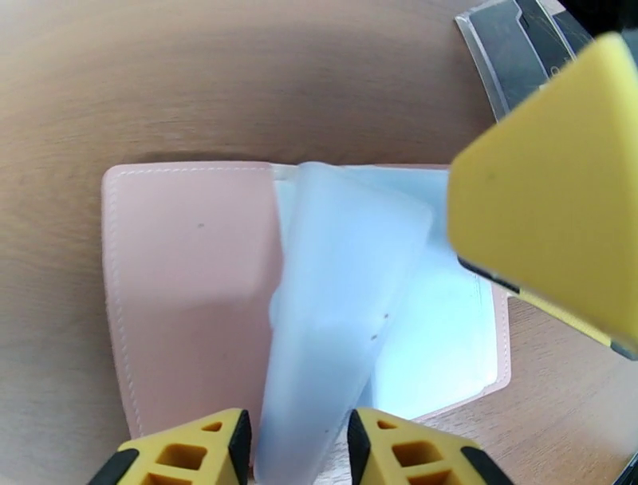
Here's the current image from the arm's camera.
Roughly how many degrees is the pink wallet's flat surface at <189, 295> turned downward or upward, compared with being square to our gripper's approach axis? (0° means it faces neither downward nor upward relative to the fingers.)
36° up

